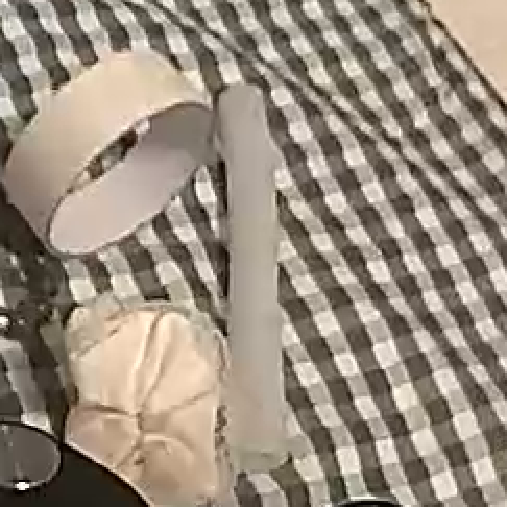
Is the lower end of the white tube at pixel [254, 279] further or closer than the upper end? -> Closer
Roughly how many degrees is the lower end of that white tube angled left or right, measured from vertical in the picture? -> 2 degrees right
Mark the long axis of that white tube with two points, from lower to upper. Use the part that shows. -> [254, 474] and [242, 83]
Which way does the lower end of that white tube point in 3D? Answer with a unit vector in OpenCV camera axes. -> (0.06, 0.74, -0.67)
